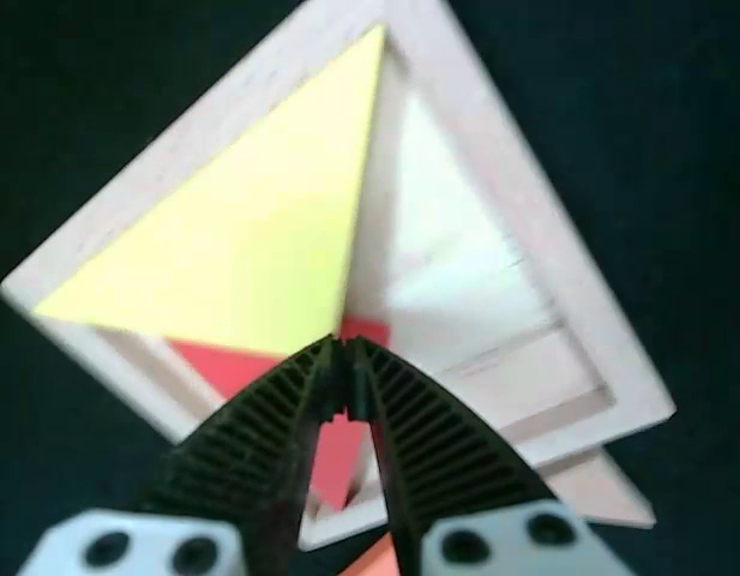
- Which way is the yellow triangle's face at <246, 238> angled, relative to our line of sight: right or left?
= left
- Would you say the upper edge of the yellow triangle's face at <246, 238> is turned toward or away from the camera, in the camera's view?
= toward
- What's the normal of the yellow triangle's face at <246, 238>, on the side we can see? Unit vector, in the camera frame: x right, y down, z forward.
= (-0.09, 0.51, -0.85)
